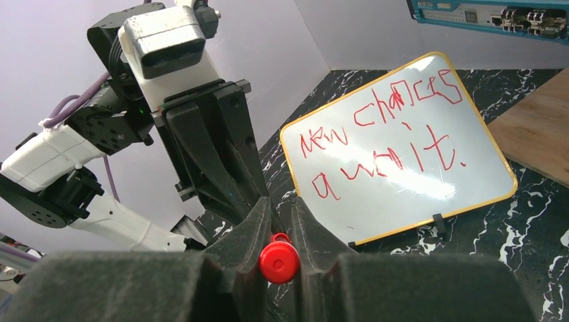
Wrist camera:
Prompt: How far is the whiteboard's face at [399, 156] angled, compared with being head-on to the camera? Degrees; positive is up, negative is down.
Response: 10

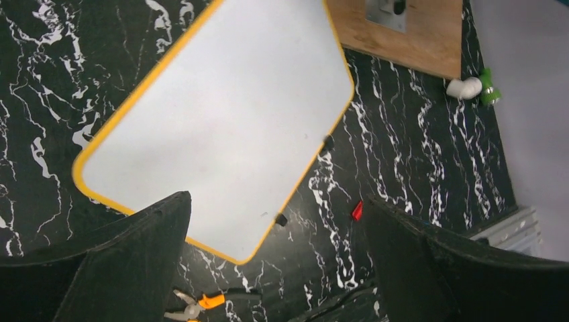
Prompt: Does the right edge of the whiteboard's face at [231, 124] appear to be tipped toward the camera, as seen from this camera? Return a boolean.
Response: False

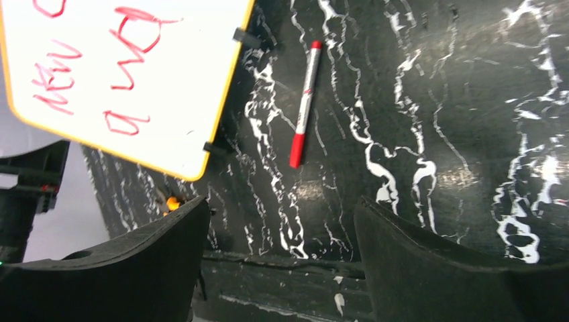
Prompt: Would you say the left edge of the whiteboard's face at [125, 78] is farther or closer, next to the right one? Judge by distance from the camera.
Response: Farther

